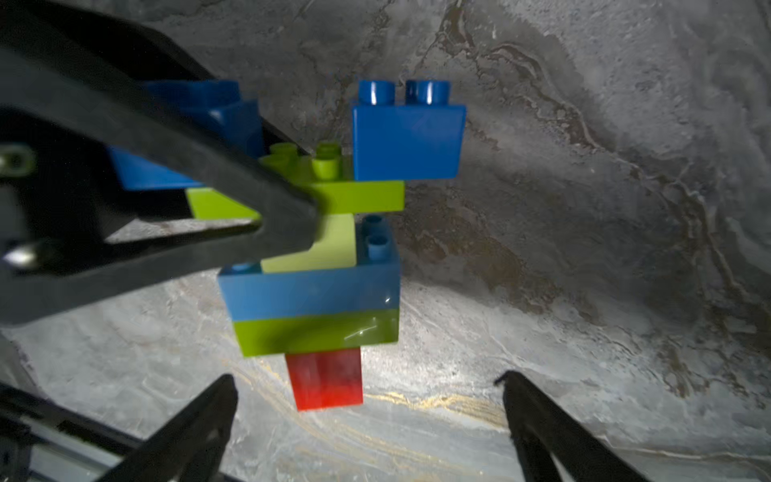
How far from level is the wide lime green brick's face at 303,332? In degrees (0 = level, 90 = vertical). 31 degrees
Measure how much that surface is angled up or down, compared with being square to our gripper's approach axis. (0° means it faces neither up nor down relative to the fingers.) down by 1 degree
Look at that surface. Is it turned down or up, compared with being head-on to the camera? down
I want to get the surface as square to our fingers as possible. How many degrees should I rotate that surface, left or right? turn it left by 8 degrees
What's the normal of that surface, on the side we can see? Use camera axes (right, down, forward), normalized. [0.18, 0.46, -0.87]
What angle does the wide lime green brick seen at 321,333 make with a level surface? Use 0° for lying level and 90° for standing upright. 15 degrees
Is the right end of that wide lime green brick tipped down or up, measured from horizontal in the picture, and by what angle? up by 6 degrees
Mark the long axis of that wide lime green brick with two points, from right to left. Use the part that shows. 400,325 and 232,342
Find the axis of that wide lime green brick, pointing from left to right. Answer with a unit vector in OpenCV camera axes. [0.99, -0.06, 0.16]
